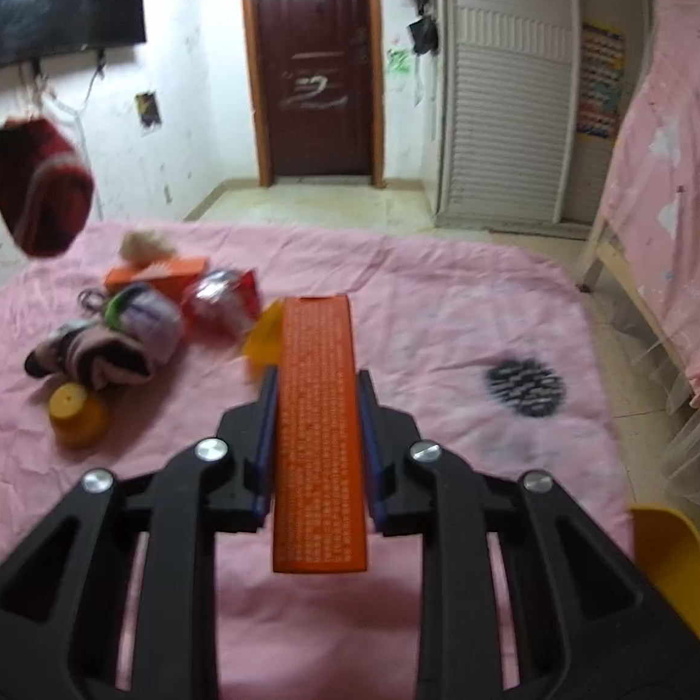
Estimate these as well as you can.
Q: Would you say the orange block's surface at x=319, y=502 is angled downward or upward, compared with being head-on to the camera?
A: Up
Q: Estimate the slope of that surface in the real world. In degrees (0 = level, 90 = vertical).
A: 7°
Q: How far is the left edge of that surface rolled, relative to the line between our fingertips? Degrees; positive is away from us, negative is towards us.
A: 1
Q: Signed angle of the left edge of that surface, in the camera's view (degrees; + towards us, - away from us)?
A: 0
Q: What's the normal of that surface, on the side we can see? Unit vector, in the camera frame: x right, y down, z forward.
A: x=0.05, y=-0.62, z=-0.78
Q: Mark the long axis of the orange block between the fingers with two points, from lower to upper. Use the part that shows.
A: x=319, y=574 and x=318, y=295
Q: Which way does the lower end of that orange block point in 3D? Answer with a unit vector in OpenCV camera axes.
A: x=0.06, y=0.82, z=-0.57
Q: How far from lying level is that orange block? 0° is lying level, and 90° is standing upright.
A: 11°
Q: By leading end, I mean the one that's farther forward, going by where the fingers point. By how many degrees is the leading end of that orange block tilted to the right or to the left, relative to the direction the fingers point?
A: 0°
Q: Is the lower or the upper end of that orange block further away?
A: Upper
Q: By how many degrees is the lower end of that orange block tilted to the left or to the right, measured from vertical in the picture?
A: 0°
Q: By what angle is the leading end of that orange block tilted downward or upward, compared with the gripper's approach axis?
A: 32° up
